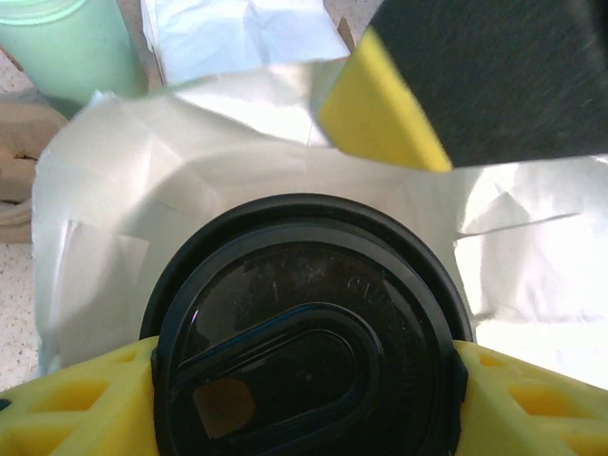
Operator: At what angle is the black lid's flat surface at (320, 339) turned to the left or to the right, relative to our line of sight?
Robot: 5 deg to the right
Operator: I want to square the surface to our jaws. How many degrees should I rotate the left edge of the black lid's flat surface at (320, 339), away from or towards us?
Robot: turn it 3 deg away from us
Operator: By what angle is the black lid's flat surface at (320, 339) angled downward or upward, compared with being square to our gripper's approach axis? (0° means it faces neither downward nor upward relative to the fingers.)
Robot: 33 deg upward
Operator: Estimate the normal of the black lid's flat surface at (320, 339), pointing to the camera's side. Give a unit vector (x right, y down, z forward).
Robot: (0.04, -0.10, -0.99)
